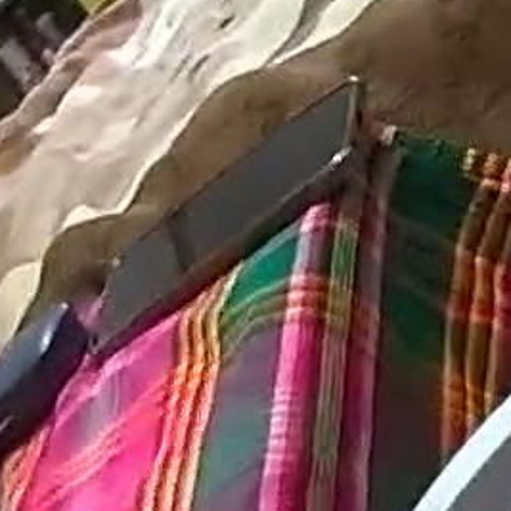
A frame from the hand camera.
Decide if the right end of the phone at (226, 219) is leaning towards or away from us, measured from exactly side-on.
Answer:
towards us
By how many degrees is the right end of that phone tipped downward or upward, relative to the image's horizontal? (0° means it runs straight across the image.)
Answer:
upward by 39 degrees
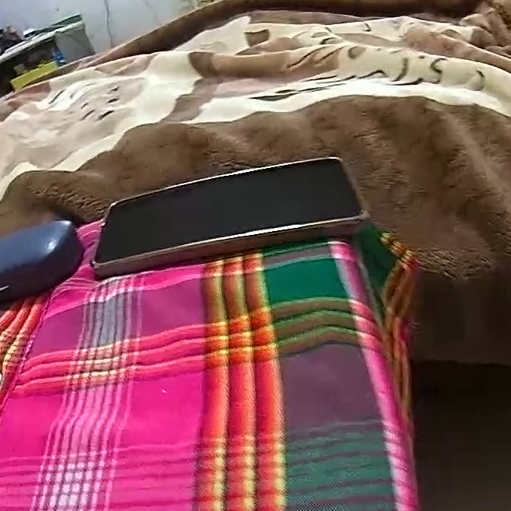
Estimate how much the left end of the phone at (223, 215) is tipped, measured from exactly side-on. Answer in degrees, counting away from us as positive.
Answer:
4
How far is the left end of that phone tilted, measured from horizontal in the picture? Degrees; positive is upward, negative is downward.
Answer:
-13
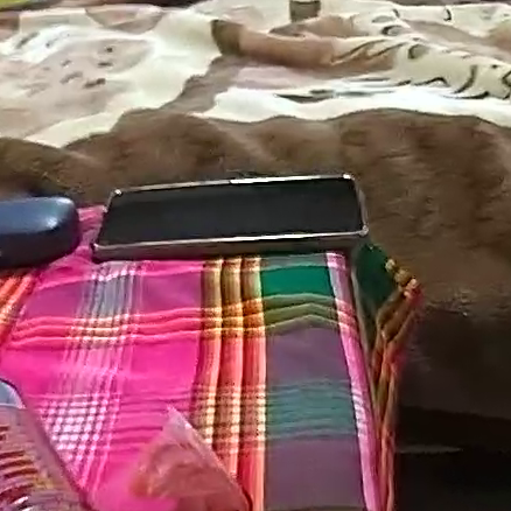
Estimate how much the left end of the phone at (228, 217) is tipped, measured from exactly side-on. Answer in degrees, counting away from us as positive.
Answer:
6
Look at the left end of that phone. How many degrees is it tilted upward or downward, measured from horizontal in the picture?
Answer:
downward by 3 degrees
